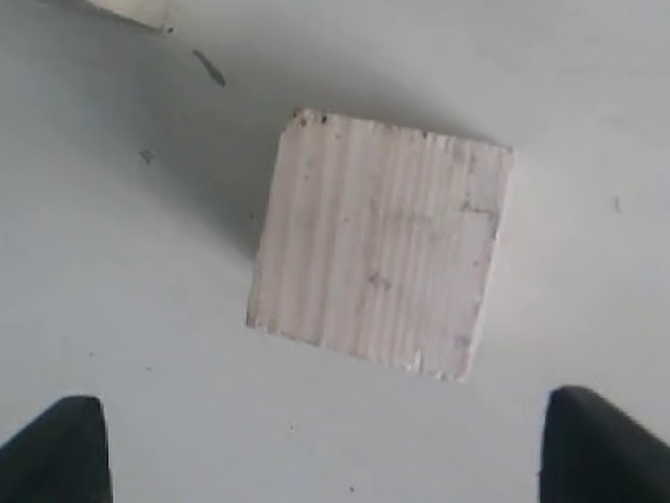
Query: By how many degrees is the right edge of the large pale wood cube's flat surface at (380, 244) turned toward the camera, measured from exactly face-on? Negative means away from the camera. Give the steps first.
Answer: Normal (right, down, forward): [-0.24, 0.05, -0.97]
Result: 11
